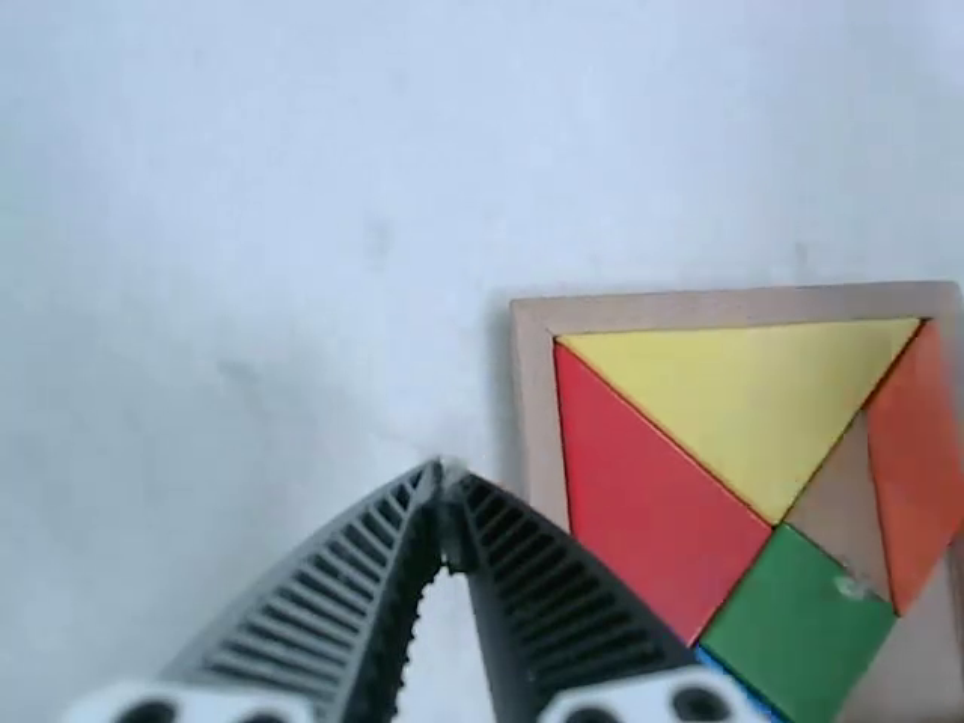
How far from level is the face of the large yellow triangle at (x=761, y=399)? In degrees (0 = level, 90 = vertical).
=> 1°
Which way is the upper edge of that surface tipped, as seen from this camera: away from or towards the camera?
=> away from the camera
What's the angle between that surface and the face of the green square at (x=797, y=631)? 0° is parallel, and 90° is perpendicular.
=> 3°
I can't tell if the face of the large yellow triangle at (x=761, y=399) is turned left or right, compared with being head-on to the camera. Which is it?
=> right
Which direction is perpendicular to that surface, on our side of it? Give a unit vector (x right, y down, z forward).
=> (0.08, -0.18, -0.98)
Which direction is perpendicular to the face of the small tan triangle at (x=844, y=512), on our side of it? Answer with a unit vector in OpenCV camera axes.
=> (0.10, -0.15, -0.98)
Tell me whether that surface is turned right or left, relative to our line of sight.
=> right
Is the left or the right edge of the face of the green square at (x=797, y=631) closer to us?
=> the left edge
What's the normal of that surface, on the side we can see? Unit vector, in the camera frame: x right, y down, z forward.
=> (0.08, -0.14, -0.99)
